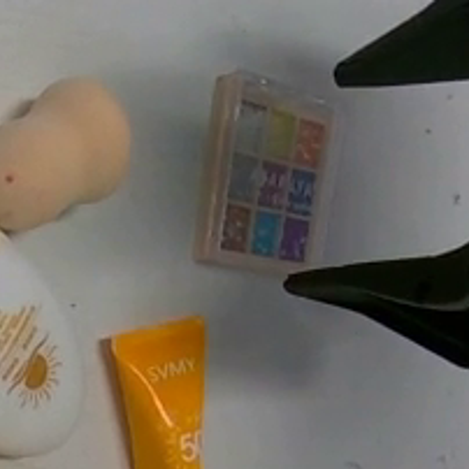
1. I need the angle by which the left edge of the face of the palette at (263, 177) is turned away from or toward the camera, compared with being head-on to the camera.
52° toward
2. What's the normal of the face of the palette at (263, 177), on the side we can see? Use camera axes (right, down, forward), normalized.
(0.78, -0.02, -0.63)
